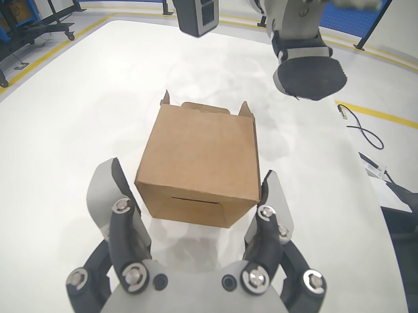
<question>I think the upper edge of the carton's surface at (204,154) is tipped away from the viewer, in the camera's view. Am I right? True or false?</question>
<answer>True.</answer>
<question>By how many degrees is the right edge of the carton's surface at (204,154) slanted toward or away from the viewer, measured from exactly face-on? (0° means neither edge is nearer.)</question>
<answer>9° away from the viewer.</answer>
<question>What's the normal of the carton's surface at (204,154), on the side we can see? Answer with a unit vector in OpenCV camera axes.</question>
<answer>[0.14, -0.62, -0.77]</answer>
